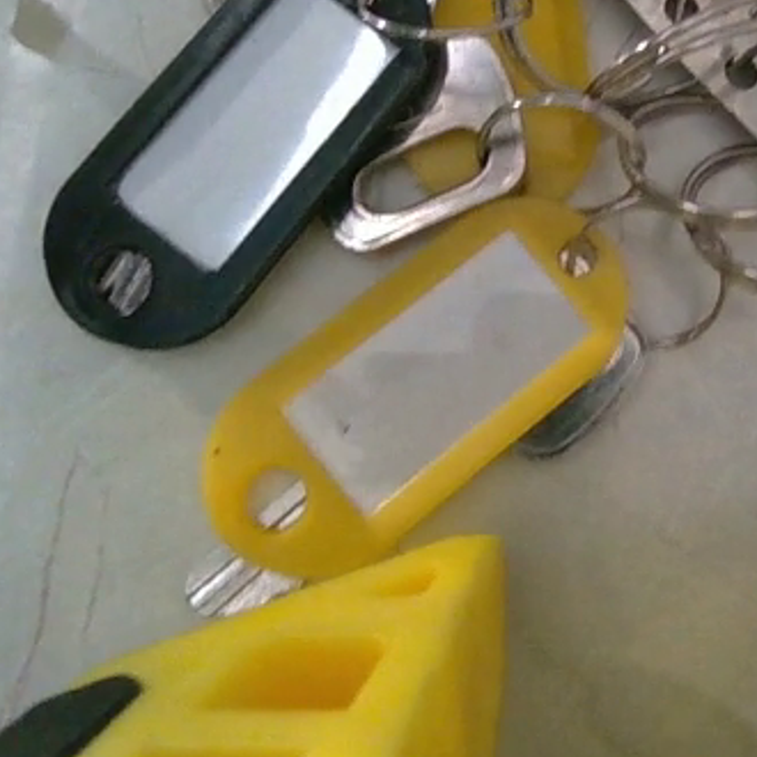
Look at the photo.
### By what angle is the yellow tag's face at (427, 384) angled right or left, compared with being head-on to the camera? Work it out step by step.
Normal (right, down, forward): x=-0.14, y=-0.02, z=-0.99
Result: 5 degrees left.

